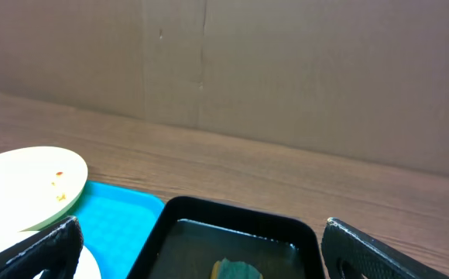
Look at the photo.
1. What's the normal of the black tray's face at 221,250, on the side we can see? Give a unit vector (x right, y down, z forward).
[0.12, -0.90, -0.42]
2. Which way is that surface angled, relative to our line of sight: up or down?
Up.
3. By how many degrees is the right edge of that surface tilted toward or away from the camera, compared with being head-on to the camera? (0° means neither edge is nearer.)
10° away.
